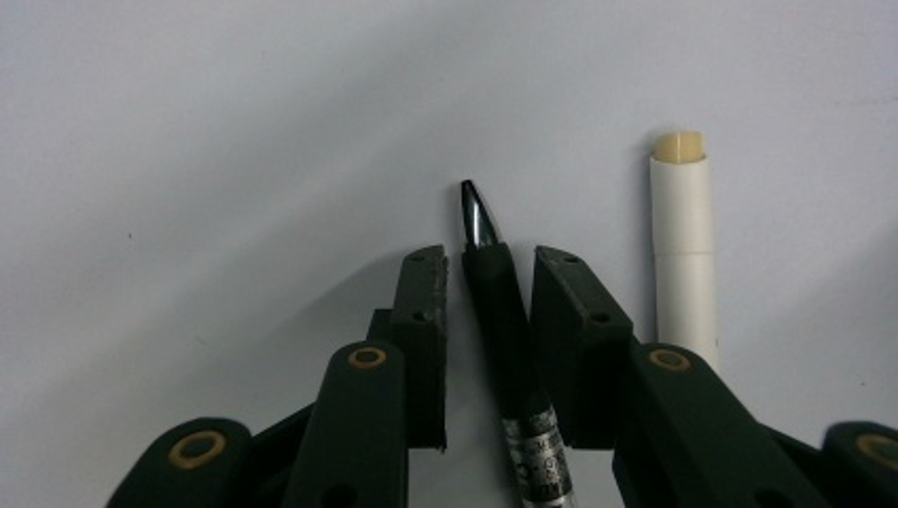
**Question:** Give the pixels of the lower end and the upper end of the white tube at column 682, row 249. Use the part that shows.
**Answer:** column 690, row 368 and column 674, row 131

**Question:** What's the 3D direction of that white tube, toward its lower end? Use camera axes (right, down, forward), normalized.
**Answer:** (0.08, 1.00, 0.02)

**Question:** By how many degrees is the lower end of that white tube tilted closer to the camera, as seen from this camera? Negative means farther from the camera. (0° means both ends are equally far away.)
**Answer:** -3

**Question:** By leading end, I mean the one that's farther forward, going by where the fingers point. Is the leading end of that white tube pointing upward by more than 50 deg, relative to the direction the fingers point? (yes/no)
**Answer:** yes

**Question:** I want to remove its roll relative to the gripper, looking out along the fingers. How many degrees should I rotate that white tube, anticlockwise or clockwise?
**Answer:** turn it clockwise by 5 deg

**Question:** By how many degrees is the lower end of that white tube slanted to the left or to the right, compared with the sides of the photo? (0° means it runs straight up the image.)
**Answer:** right by 4 deg

